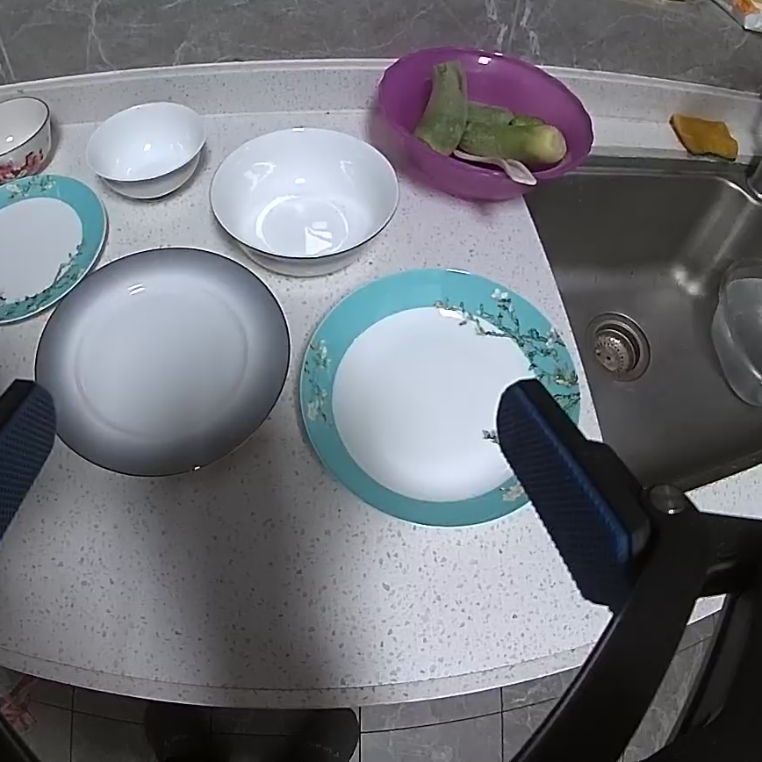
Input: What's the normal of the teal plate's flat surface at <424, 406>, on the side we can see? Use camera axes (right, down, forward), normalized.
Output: (0.09, -0.43, -0.90)
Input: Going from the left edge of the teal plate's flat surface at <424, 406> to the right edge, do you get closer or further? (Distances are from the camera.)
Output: Further
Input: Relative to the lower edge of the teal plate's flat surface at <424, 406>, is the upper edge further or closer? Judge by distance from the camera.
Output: Further
